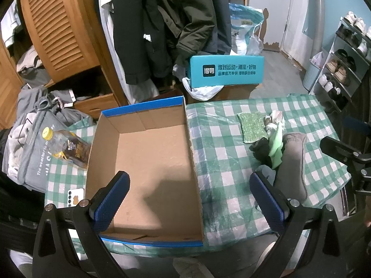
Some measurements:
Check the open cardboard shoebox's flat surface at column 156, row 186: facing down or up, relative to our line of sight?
Up
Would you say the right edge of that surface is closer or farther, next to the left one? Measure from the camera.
Closer
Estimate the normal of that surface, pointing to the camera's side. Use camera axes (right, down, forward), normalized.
(-0.08, -0.49, -0.87)
